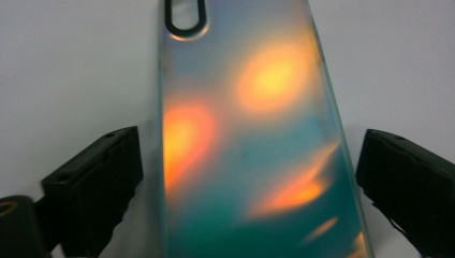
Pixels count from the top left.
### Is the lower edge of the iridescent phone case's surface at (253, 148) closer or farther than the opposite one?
closer

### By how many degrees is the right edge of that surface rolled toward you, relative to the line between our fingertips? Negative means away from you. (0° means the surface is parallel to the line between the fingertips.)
1

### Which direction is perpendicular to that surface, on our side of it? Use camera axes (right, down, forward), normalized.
(-0.01, -0.35, -0.93)

